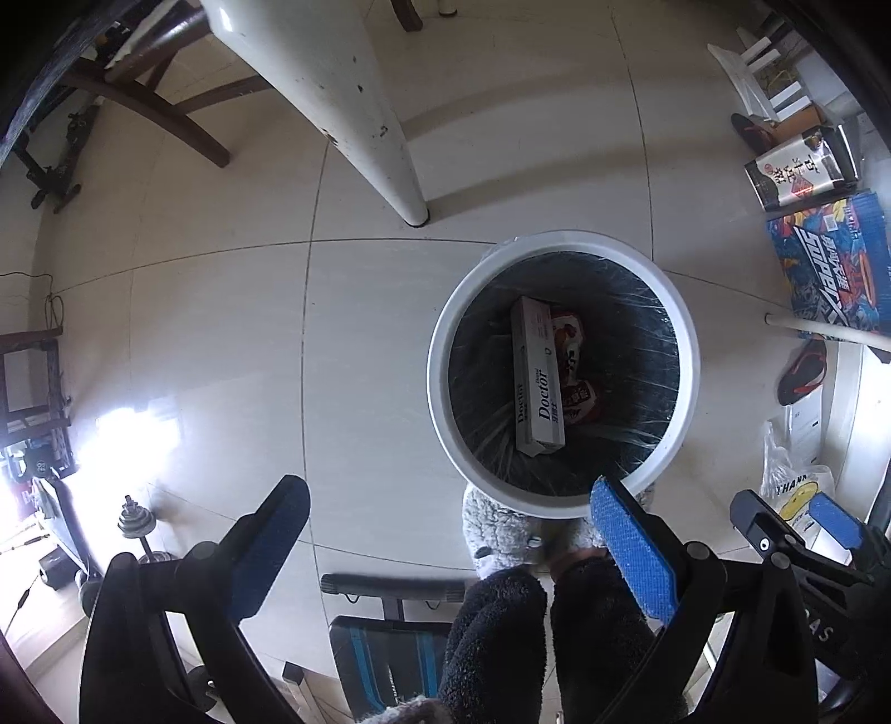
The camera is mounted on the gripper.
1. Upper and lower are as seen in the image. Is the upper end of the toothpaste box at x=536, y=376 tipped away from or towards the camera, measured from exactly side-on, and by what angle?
away by 30 degrees
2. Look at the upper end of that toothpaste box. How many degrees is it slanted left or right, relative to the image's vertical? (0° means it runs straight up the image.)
left by 6 degrees
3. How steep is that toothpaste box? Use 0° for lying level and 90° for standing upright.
37 degrees
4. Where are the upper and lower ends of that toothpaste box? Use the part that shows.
x=526, y=296 and x=542, y=456
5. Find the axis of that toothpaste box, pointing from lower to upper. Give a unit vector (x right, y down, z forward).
x=0.04, y=-0.85, z=0.52
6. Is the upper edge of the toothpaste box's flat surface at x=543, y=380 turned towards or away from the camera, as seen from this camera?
away
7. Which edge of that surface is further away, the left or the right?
right
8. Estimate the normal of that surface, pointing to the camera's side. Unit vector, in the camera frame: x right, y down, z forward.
x=0.33, y=-0.48, z=-0.81
